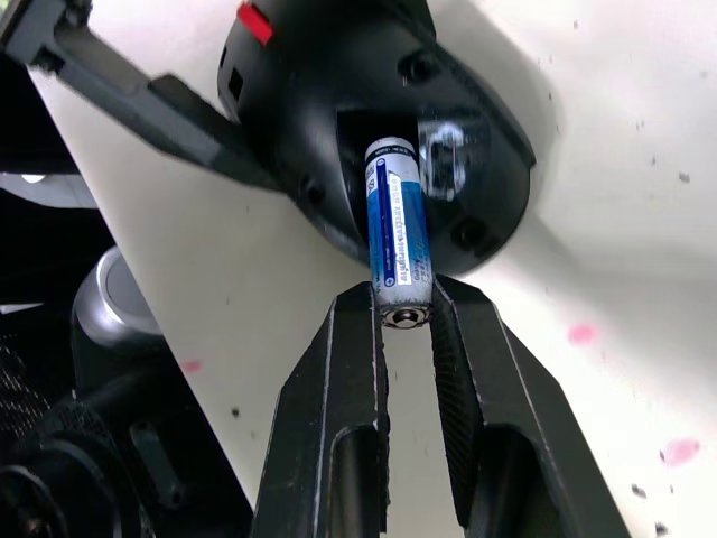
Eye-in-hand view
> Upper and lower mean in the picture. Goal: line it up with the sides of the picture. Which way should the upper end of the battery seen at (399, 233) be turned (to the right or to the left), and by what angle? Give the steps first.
Ends: upper (391, 137); lower (406, 328)
Result: Turn it right by 5°
